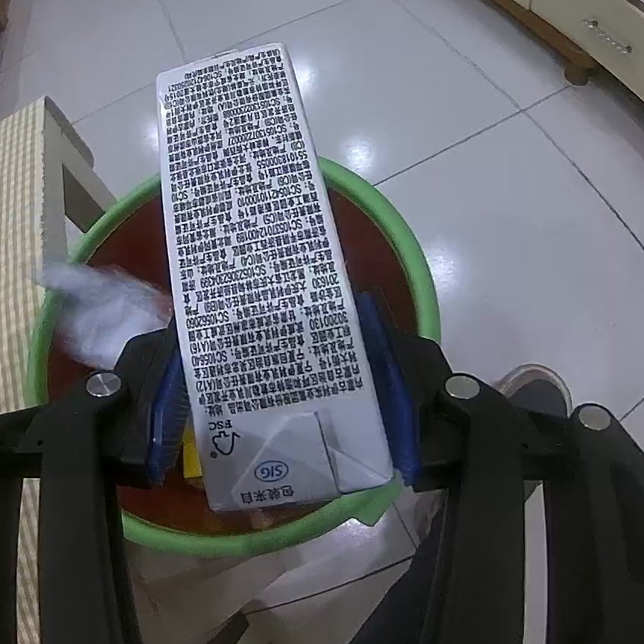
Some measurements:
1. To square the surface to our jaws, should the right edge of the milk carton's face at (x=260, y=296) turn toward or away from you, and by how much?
turn it 8 deg away from me
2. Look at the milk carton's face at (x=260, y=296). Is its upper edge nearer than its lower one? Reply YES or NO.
NO
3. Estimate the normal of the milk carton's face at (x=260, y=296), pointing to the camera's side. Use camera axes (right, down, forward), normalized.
(-0.05, -0.14, -0.99)
